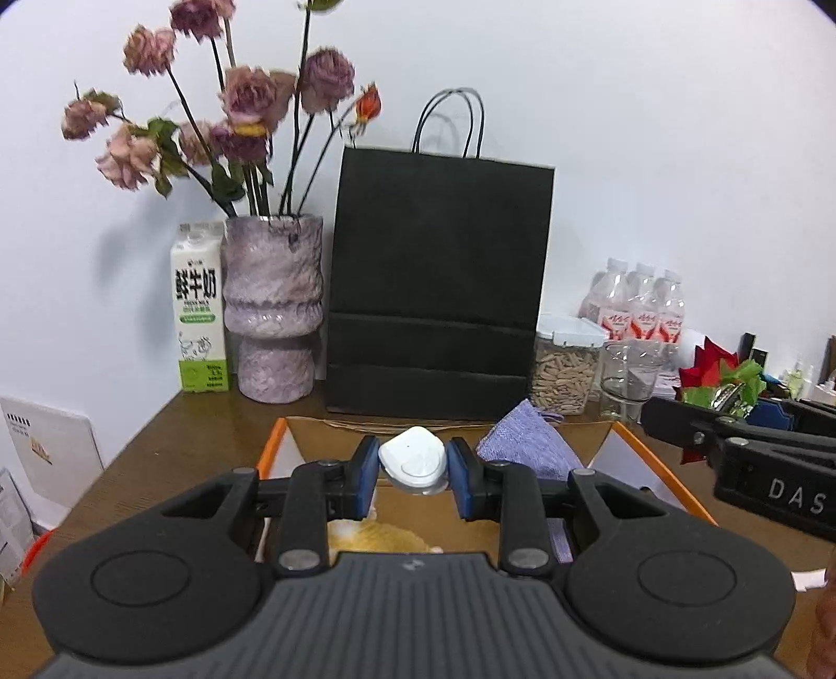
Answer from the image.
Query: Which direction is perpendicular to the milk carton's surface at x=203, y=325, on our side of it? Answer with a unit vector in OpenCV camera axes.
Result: x=0.30, y=0.30, z=-0.91
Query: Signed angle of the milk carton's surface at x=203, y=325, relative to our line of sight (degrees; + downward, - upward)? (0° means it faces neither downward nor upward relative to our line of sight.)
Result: 15
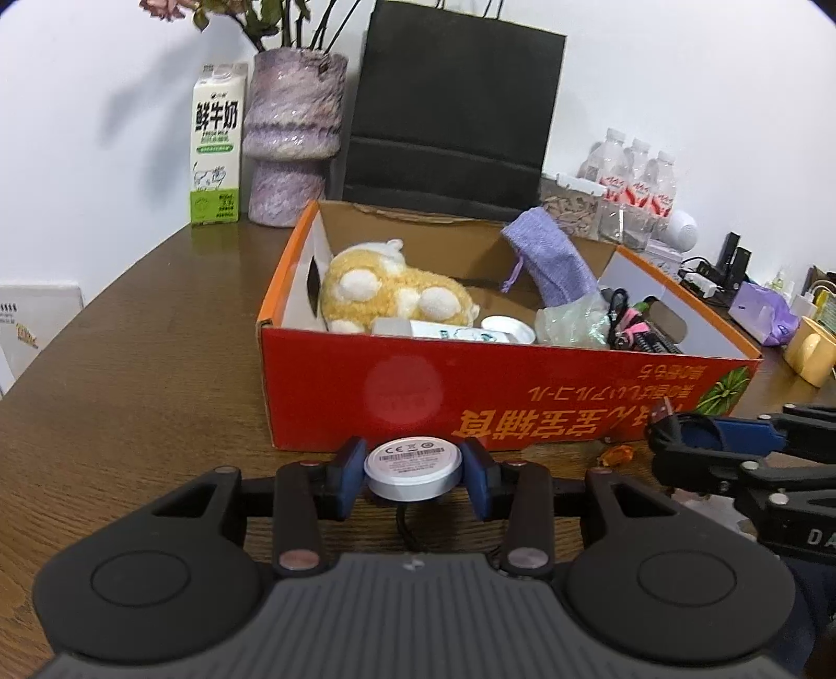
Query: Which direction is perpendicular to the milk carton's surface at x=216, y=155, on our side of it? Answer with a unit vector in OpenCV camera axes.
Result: x=0.34, y=0.51, z=-0.79
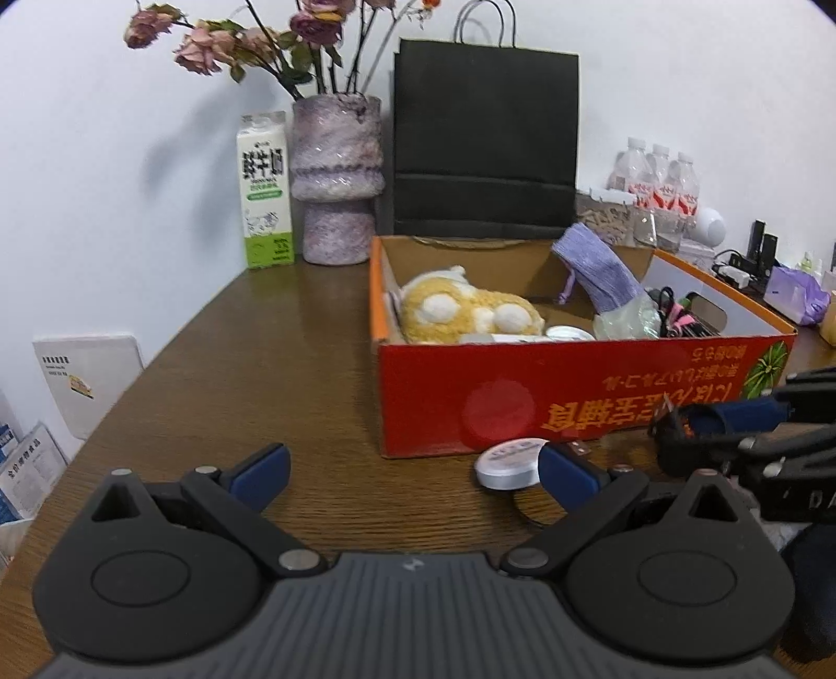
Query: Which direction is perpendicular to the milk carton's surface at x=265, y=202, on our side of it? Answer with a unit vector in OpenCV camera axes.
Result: x=0.29, y=0.42, z=-0.86
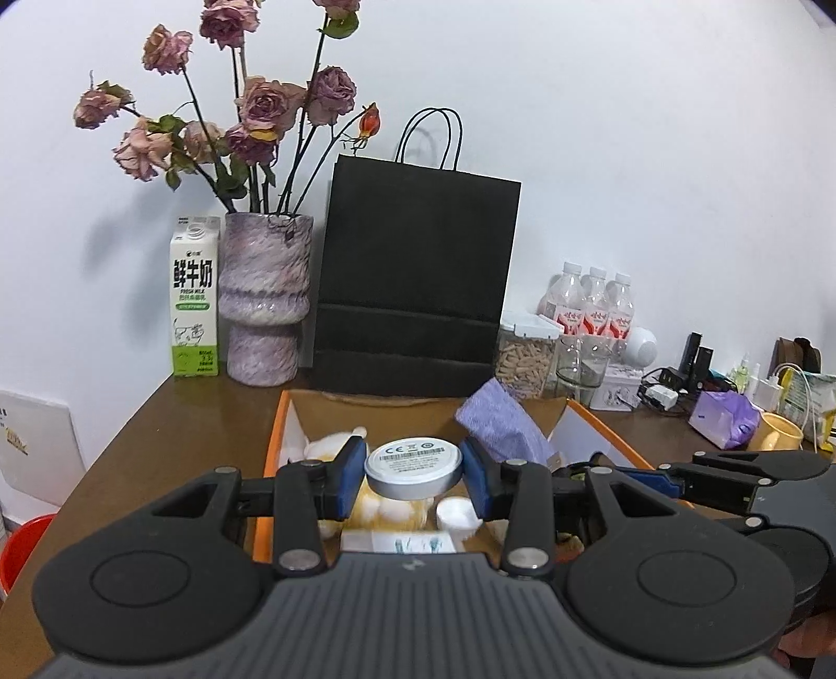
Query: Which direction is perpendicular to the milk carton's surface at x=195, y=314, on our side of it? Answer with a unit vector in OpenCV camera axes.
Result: x=0.40, y=0.29, z=-0.87
